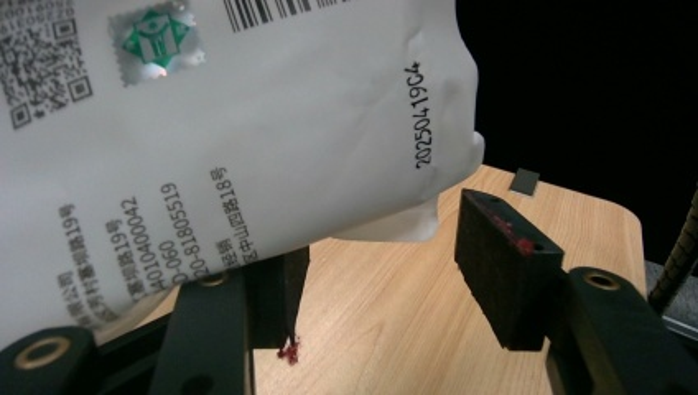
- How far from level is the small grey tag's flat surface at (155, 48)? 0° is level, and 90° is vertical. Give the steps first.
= Normal (right, down, forward): (0.15, -0.05, -0.99)
Up: (0.04, -0.83, -0.55)
Result: 54 degrees
